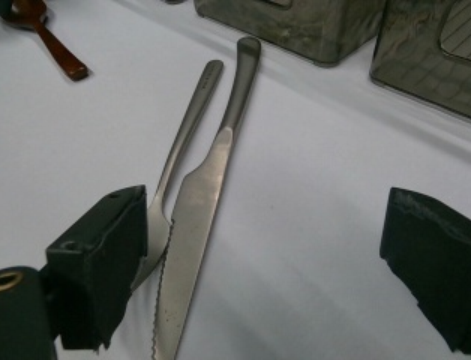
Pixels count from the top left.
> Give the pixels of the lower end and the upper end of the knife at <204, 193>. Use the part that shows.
<149, 358> and <256, 39>
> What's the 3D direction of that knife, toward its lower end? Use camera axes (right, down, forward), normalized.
[-0.21, 0.78, -0.59]
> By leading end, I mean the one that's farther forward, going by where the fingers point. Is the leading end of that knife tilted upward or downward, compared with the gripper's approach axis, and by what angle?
35 deg up
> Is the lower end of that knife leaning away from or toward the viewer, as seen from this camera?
toward
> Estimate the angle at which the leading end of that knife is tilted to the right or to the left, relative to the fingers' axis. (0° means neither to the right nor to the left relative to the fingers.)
15 deg right
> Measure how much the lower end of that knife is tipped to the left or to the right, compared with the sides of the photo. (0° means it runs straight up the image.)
19 deg left
